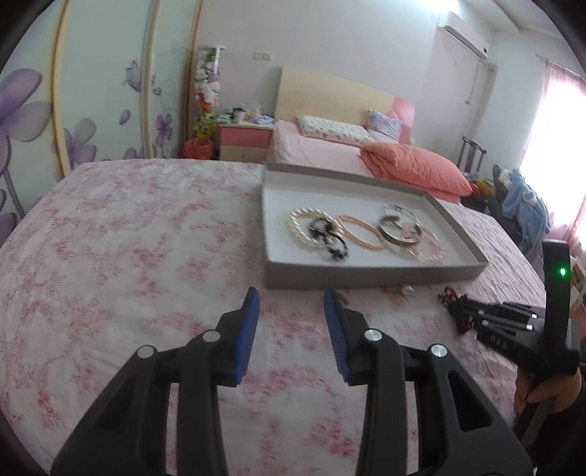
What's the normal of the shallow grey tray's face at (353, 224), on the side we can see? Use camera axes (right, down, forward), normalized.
[0.18, -0.74, -0.64]
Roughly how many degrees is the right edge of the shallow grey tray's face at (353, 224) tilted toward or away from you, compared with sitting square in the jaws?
10° away from me.
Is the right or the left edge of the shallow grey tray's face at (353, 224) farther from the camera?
The right edge.
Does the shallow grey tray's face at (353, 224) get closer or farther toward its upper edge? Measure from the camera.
Farther.
